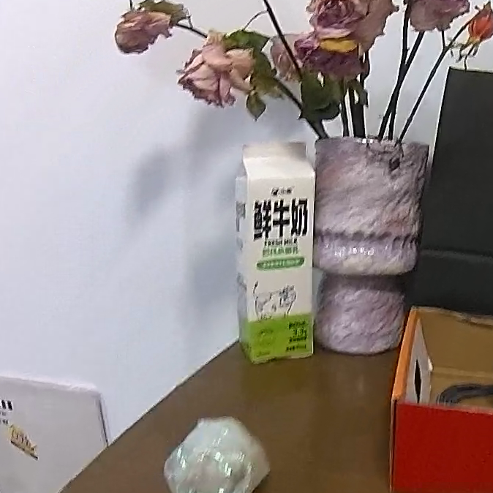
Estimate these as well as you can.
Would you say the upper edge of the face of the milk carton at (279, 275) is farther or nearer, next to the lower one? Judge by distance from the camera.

Nearer

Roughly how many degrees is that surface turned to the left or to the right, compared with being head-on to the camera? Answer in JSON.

{"direction": "right", "degrees": 15}

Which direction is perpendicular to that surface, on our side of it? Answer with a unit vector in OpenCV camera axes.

[0.19, 0.14, -0.97]

